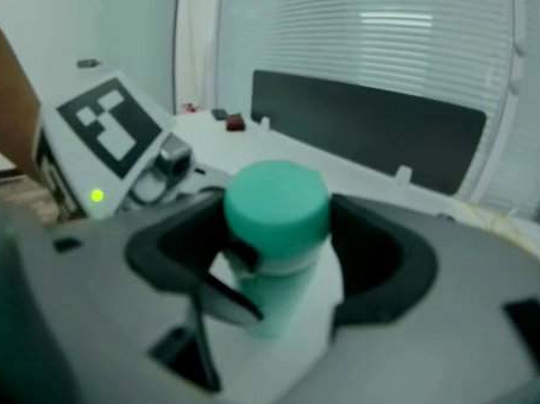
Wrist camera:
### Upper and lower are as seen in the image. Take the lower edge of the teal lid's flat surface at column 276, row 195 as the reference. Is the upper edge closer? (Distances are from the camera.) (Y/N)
N

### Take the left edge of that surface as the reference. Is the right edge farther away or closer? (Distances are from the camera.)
farther away

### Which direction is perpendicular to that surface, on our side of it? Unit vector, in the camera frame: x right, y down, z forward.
(0.12, -0.65, -0.75)

